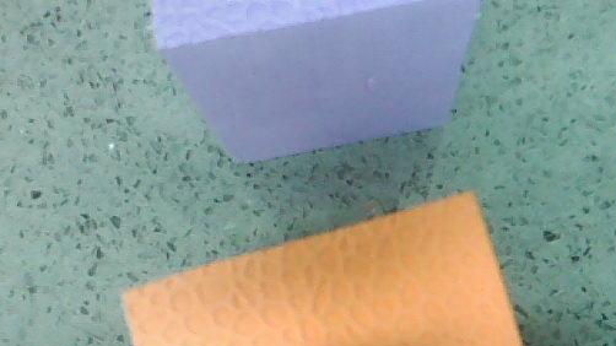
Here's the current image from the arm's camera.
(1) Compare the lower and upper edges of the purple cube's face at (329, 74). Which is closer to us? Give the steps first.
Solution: Normal (right, down, forward): (0.15, 0.93, -0.35)
Result: The upper edge.
